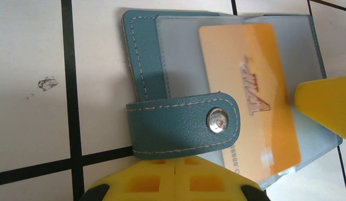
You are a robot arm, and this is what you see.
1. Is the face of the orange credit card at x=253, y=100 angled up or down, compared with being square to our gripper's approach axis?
Up.
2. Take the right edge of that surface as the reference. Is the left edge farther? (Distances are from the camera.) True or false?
False.
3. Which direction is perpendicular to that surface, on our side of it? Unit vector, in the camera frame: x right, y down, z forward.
(0.42, -0.06, -0.90)
